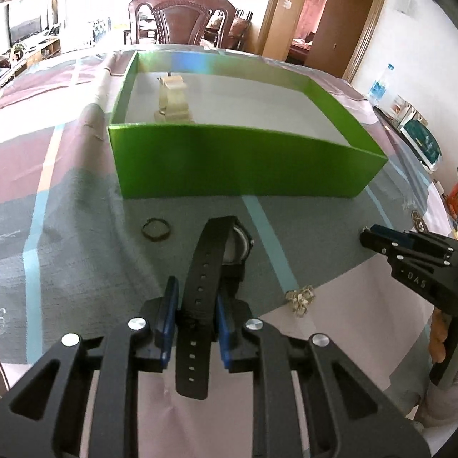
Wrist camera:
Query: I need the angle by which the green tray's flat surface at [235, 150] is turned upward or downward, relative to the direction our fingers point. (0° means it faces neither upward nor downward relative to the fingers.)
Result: 45 deg downward
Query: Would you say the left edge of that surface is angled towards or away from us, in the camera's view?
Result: Towards us
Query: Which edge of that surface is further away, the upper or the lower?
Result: The lower edge
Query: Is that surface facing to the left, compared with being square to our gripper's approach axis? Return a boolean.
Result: False
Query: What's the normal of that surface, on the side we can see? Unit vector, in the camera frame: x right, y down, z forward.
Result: [0.20, 0.87, -0.46]
